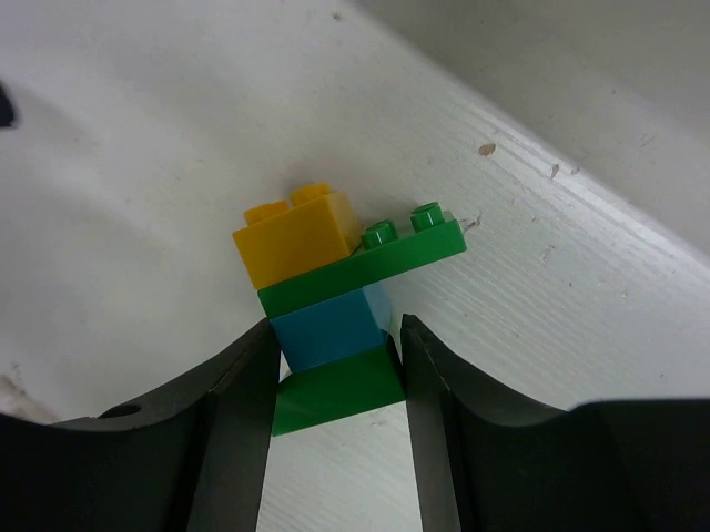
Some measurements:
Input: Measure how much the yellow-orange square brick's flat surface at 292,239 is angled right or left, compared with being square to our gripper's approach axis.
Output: 8° left
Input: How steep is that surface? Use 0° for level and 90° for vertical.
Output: 3°
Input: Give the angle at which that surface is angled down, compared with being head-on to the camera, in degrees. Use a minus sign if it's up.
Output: 5
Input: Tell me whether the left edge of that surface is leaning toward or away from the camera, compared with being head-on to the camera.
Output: Away
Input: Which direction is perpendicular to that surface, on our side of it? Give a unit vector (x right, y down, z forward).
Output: x=-0.11, y=0.15, z=-0.98
